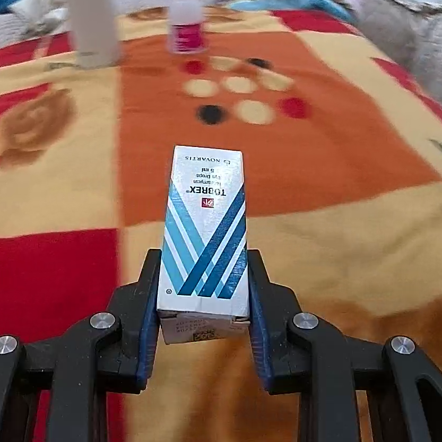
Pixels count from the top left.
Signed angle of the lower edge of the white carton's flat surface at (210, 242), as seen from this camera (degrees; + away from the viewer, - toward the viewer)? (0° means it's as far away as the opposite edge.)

-30

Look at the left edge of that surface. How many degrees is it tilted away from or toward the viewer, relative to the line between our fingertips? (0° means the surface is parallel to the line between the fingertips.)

4 deg toward

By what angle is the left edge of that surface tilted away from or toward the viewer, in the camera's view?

7 deg toward

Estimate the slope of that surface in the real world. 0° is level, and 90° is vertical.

9 deg

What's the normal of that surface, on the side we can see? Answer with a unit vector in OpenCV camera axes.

(0.13, -0.55, -0.82)

